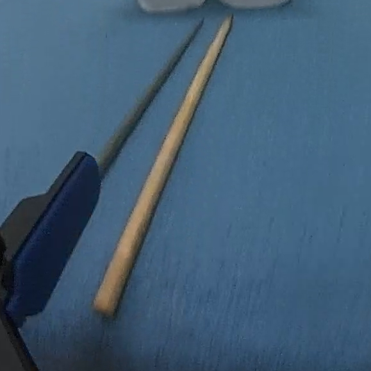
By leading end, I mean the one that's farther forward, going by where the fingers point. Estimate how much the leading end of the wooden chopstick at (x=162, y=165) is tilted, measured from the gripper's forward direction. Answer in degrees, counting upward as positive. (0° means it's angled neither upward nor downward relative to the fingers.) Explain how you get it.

Ends: upper (x=229, y=15); lower (x=101, y=314)
Axis, lower to upper (right, down, forward): (0.26, -0.74, 0.62)
Fingers: (0.15, -0.56, 0.82)
Result: 15

